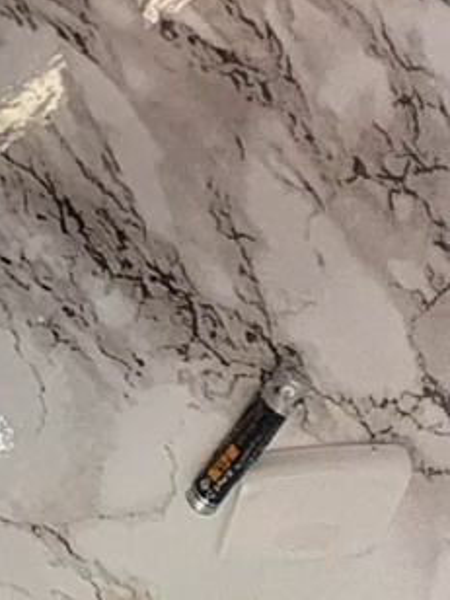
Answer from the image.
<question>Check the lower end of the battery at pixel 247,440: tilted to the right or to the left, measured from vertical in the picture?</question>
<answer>Left</answer>
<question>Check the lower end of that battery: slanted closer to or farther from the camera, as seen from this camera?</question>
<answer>Farther</answer>
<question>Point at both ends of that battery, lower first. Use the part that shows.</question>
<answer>193,509 and 298,369</answer>
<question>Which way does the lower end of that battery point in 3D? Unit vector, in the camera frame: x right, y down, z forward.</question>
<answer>[-0.50, 0.83, 0.25]</answer>
